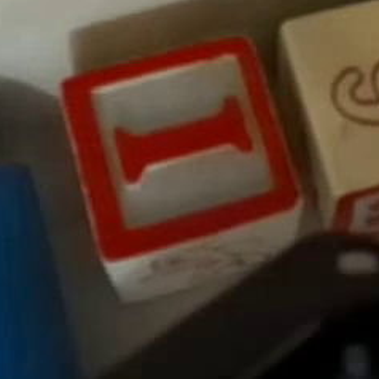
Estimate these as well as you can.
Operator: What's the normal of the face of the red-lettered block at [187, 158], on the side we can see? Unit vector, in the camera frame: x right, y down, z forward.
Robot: [0.02, -0.07, -1.00]
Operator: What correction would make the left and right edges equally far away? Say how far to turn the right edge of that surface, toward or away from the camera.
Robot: turn it toward the camera by 1°
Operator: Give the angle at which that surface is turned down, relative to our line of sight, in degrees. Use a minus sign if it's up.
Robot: -6
